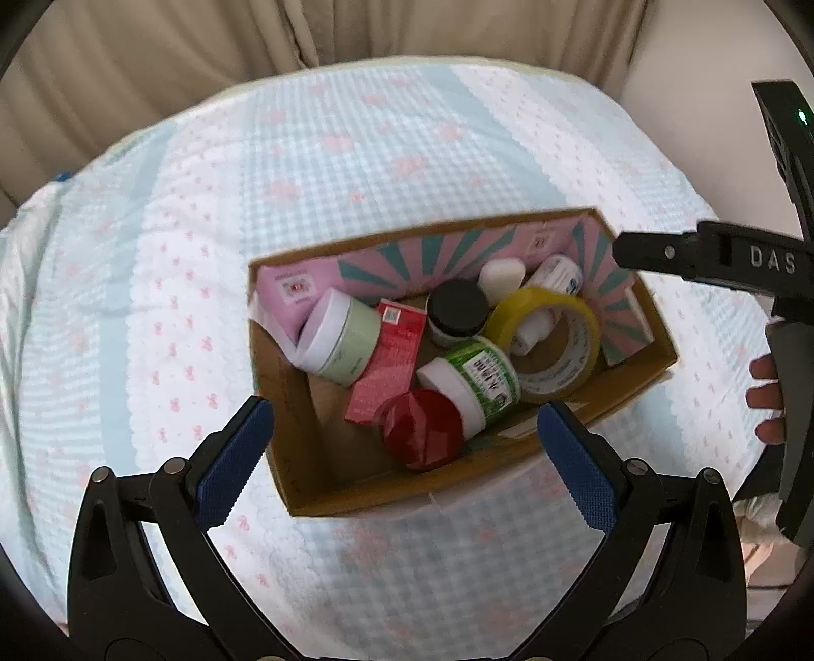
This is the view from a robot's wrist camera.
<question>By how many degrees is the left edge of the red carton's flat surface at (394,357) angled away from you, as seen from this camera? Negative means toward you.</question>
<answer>-6</answer>
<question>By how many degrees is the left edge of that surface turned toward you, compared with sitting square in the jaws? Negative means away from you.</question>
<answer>7</answer>
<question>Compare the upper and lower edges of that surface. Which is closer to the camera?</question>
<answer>the lower edge</answer>
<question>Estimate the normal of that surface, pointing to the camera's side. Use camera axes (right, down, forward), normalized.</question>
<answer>(0.14, -0.39, -0.91)</answer>
